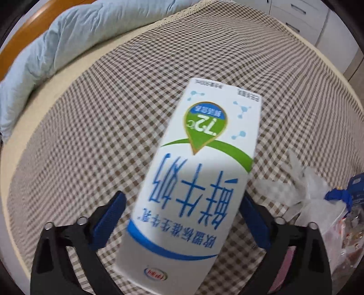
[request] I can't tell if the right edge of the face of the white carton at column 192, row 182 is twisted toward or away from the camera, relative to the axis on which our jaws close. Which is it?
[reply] toward
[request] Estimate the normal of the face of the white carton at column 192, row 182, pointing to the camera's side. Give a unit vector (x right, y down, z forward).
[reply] [-0.15, -0.34, -0.93]
